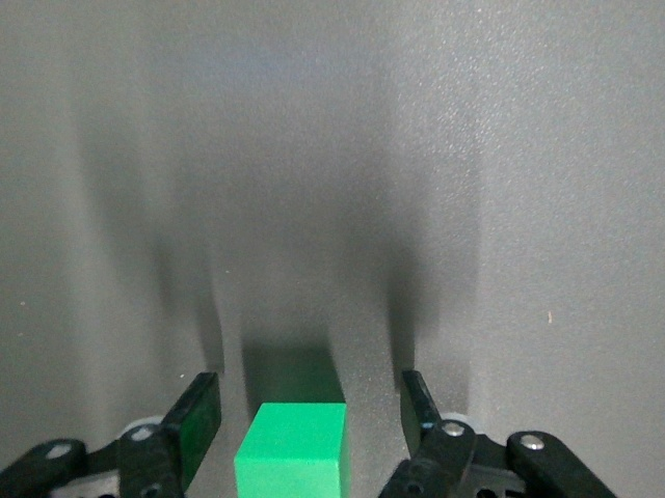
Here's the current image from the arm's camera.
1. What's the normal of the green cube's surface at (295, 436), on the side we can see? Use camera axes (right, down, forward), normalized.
x=-0.04, y=-0.98, z=-0.19
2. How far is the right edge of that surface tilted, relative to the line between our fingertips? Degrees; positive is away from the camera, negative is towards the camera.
-1
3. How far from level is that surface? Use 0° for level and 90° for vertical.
88°.
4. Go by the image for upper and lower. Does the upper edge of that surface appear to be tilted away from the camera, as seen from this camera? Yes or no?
Yes.
